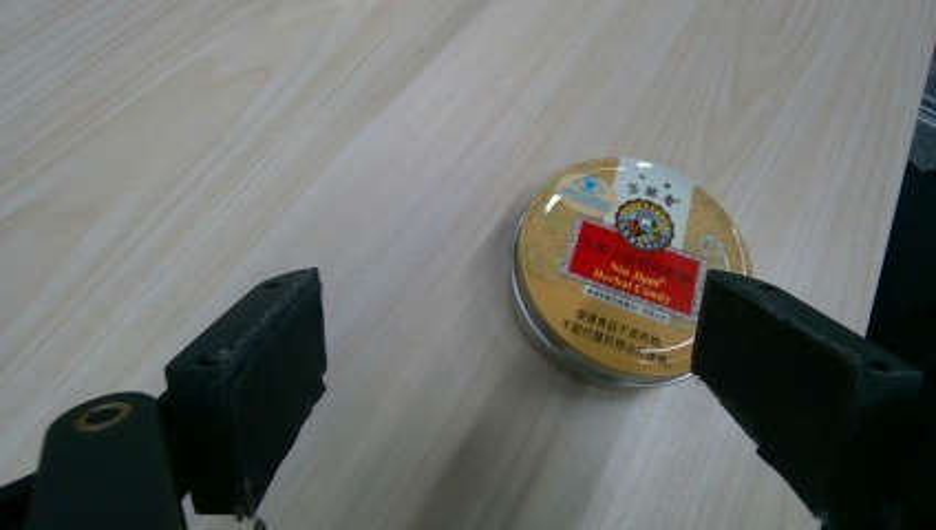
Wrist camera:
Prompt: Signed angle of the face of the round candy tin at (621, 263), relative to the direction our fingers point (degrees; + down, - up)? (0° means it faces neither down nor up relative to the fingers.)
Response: -41

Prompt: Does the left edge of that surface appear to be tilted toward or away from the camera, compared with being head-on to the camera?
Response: Toward

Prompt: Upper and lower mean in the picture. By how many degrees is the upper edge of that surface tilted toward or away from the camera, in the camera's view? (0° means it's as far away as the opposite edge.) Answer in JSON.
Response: {"direction": "away", "degrees": 26}

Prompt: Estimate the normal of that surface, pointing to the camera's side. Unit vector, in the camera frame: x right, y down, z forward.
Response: (0.08, -0.40, -0.91)

